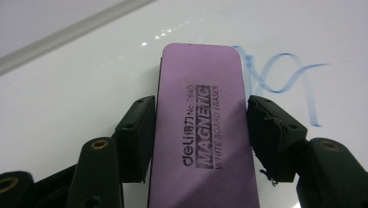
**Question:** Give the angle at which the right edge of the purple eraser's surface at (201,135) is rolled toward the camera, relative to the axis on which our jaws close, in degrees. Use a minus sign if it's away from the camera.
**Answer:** -3

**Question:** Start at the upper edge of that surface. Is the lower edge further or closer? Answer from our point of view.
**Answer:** closer

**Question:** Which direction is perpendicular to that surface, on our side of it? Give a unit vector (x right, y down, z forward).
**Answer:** [0.04, -0.42, -0.91]

